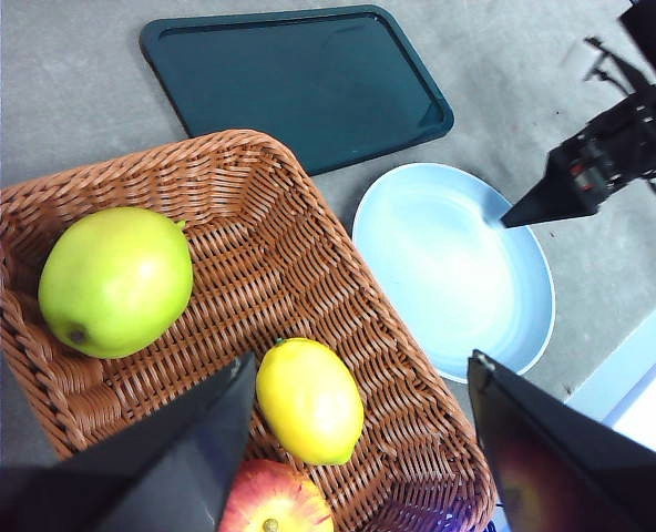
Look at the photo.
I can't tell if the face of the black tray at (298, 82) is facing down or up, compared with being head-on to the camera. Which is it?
Up.
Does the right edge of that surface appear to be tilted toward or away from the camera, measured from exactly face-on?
Away from the camera.
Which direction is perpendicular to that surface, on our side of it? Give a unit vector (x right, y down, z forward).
[0.36, -0.40, -0.85]
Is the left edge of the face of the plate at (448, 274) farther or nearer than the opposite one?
Nearer.
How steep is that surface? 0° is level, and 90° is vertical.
1 deg.
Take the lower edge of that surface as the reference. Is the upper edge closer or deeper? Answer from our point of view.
Deeper.
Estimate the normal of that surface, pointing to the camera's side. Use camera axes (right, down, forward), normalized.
[0.36, -0.38, -0.85]
